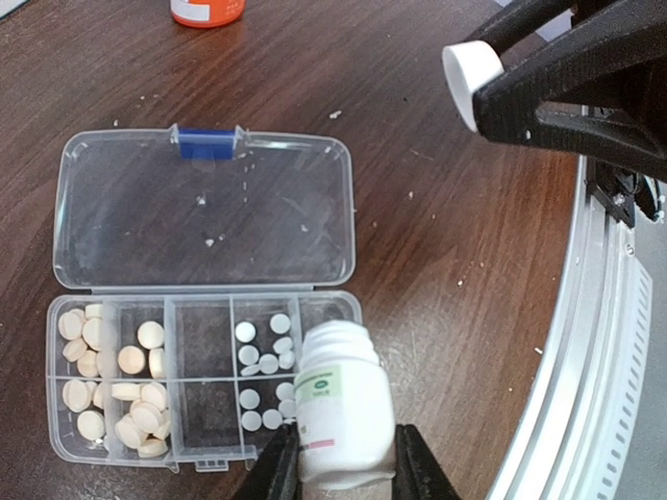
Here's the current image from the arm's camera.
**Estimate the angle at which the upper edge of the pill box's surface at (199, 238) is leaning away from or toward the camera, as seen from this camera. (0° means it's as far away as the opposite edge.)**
Away by 23 deg

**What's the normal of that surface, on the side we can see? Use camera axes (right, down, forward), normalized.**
[0.26, -0.36, -0.90]

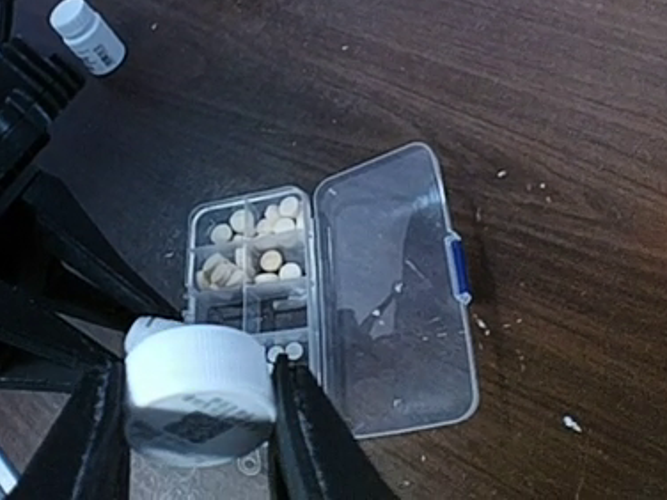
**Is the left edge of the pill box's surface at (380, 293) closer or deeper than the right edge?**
Deeper

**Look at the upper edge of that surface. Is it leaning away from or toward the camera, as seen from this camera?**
Away

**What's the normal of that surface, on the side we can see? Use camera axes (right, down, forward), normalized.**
[-0.24, -0.38, -0.90]

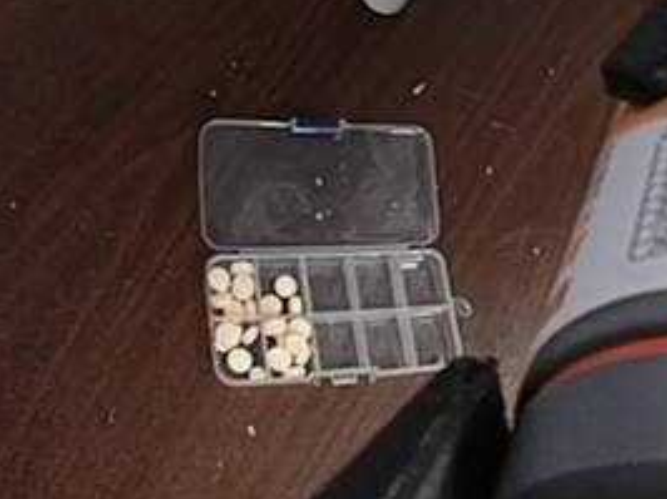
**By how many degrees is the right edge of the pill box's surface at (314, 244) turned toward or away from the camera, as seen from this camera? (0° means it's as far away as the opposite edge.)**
Away by 6 deg

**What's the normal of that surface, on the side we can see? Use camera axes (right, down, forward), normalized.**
[0.12, -0.37, -0.92]

